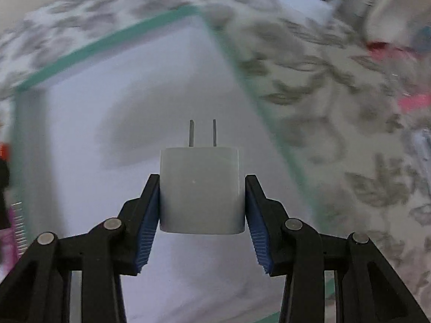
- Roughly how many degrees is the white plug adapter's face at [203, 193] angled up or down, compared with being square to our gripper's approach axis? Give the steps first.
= Normal (right, down, forward): x=-0.04, y=-0.07, z=-1.00
Fingers: x=-0.06, y=-0.43, z=0.90
Result: Up by 29°.
